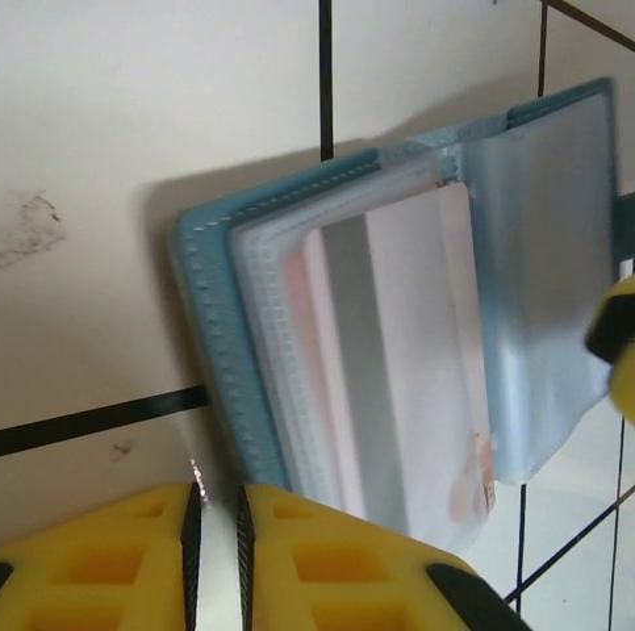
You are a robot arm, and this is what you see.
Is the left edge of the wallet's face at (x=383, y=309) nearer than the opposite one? Yep.
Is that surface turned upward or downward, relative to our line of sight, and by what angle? 5° down.
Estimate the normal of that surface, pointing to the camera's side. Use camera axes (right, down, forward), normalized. [0.69, 0.06, -0.73]
